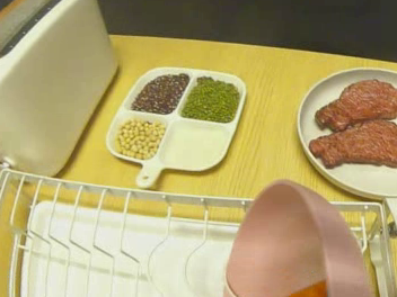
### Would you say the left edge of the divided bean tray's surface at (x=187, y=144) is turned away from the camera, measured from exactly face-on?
Yes

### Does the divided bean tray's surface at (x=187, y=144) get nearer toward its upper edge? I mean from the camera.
No

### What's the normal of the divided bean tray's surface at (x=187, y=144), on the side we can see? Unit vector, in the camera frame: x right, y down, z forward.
[-0.21, -0.59, -0.78]

